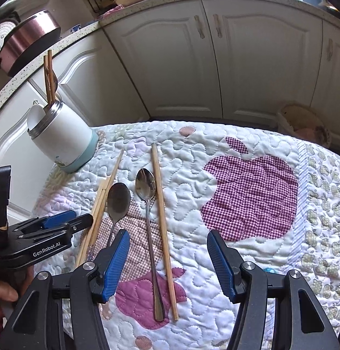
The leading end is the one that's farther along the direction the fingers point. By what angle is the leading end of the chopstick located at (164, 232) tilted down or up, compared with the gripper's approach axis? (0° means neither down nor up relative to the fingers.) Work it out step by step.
Ends: upper (153, 142); lower (175, 320)
Axis, lower to upper (right, down, forward): (-0.13, -0.84, 0.53)
Fingers: (-0.03, -0.16, 0.99)
Result: 48 degrees up
